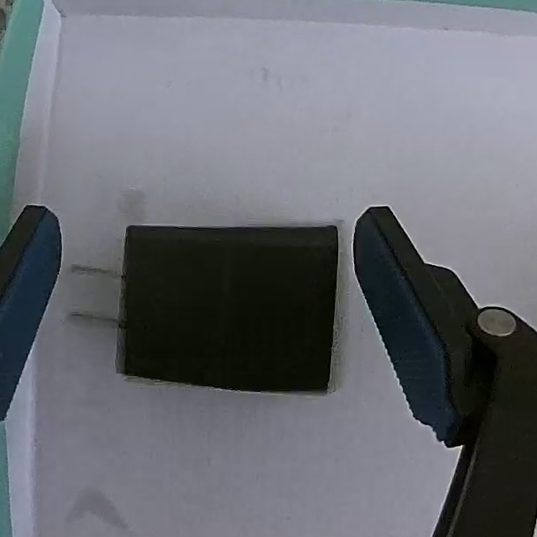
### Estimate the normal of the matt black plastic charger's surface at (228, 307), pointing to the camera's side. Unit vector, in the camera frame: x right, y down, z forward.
(-0.23, 0.01, -0.97)

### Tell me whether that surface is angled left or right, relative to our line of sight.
left

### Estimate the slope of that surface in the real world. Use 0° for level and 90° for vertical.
20°

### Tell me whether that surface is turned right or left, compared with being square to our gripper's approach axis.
left

